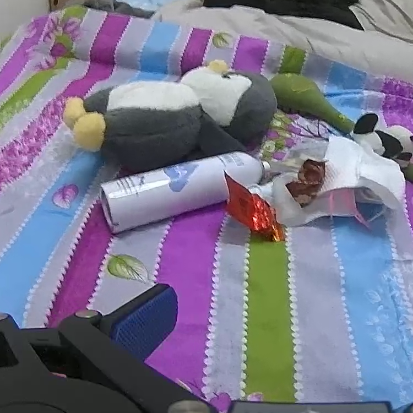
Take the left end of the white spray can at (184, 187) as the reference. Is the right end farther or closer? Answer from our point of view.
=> farther
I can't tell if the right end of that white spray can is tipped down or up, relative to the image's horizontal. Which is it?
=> up
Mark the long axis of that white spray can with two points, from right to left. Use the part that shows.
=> (264, 160) and (104, 215)
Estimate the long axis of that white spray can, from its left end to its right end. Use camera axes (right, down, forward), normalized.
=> x=0.86, y=-0.32, z=0.39
